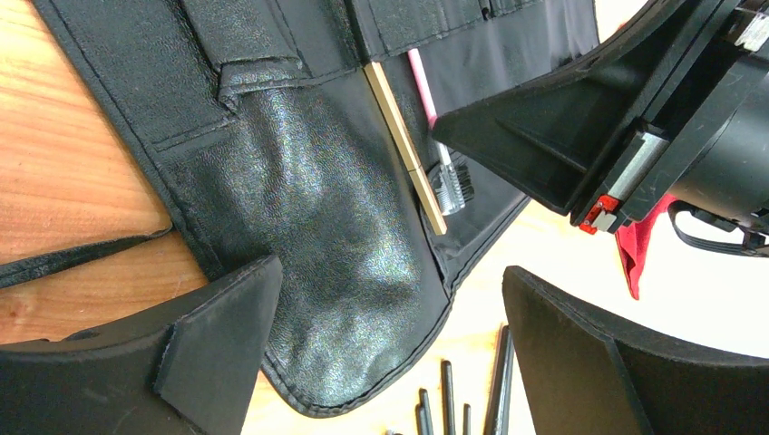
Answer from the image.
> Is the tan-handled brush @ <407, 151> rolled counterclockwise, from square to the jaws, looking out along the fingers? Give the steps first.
Ends: upper <370, 63>; lower <442, 234>
Axis, lower to upper (right, down, forward): x=-0.40, y=-0.85, z=-0.35
Fingers: x=0.03, y=-0.76, z=0.65
Result: Yes
